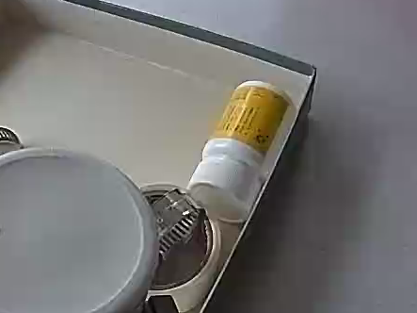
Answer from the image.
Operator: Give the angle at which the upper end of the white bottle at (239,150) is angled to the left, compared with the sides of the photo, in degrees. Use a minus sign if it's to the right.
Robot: -23
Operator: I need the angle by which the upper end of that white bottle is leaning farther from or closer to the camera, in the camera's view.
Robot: 29° farther.
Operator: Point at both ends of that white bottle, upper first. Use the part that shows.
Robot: (266,83) and (211,216)
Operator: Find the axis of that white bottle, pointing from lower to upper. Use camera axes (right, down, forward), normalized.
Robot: (0.37, -0.81, 0.45)
